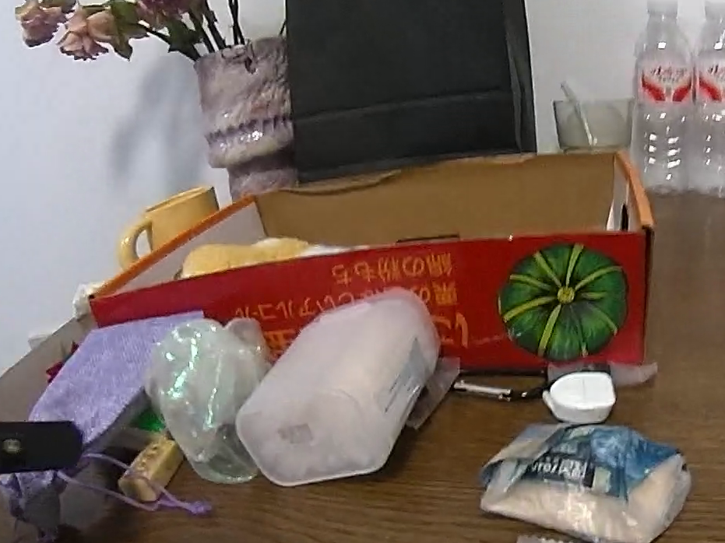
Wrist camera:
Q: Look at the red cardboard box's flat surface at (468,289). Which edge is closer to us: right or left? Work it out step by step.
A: Normal (right, down, forward): [-0.31, 0.38, -0.87]
Result: right
